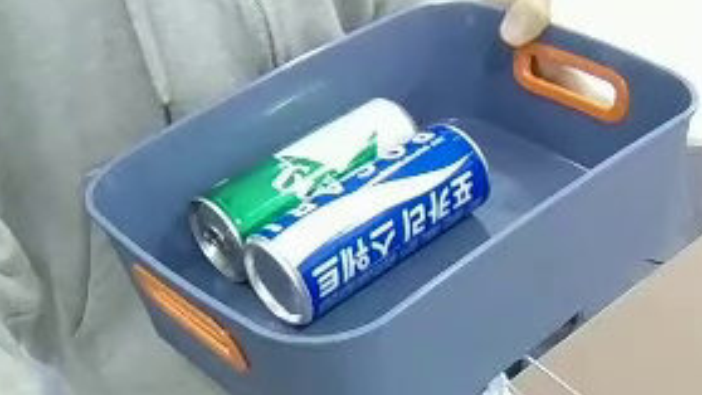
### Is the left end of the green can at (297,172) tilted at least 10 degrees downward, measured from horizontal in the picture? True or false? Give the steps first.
Ends: left (192,239); right (404,108)
Result: True

